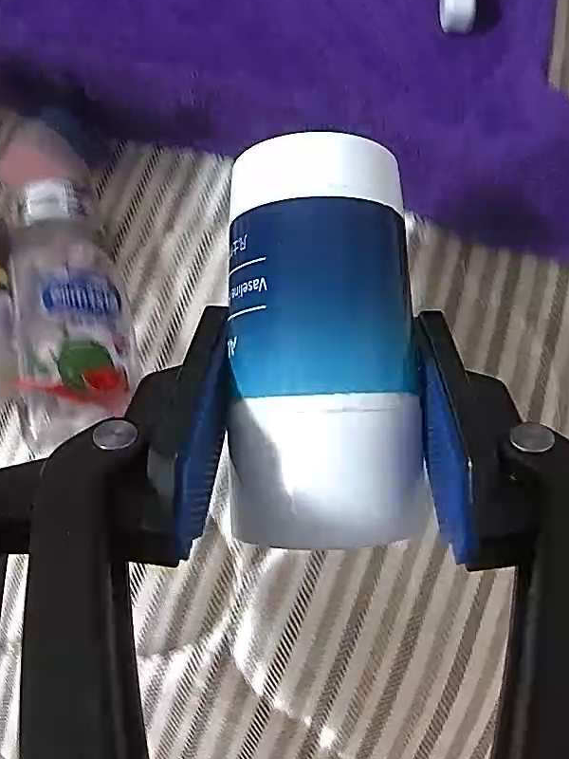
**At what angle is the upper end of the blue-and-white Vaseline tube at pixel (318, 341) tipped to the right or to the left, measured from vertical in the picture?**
to the left by 1°

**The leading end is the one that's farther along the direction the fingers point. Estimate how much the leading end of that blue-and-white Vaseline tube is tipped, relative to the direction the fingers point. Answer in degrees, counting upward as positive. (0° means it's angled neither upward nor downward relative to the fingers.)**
51

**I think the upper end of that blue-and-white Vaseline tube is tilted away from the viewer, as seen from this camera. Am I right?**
yep

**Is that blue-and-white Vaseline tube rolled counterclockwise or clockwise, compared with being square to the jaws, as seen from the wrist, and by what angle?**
counterclockwise by 2°

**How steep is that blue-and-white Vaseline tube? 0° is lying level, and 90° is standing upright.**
3°

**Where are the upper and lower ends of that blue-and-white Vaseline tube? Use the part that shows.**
(314, 132) and (323, 548)

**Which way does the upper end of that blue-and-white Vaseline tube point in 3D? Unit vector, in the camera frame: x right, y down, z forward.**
[-0.01, -1.00, 0.08]

